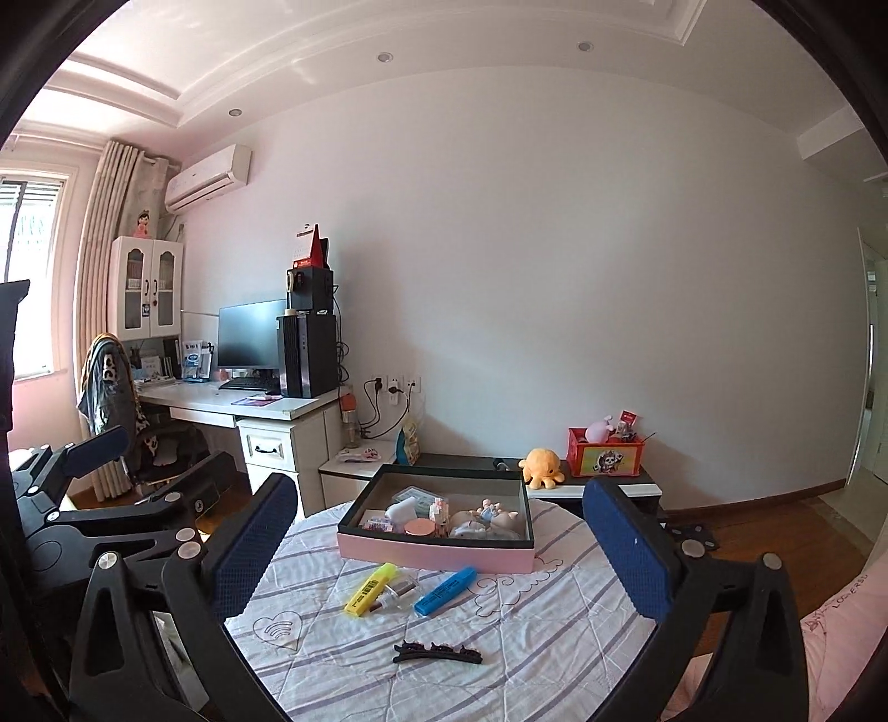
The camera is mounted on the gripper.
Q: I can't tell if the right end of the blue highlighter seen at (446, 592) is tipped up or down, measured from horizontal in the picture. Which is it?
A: up
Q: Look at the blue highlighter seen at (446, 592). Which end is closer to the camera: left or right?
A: left
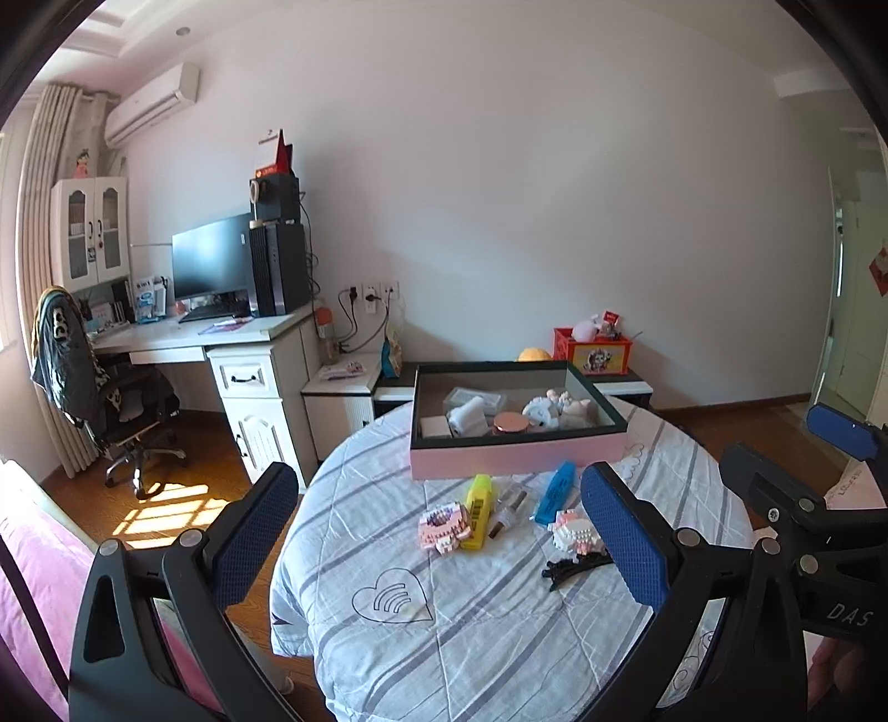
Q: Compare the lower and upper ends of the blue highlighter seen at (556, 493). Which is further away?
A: upper
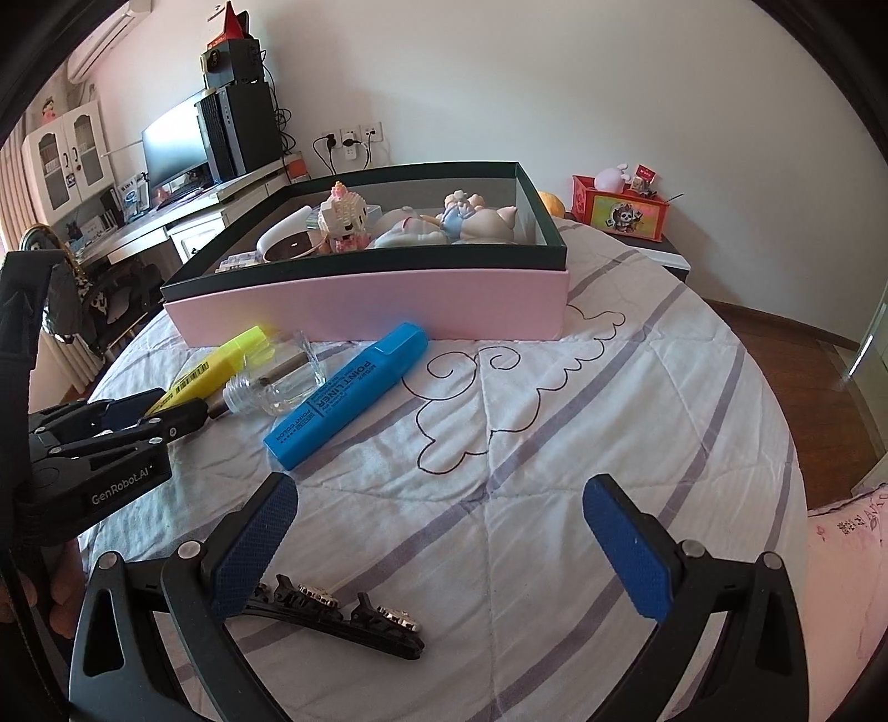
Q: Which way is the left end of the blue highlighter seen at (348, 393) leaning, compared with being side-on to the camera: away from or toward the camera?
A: toward
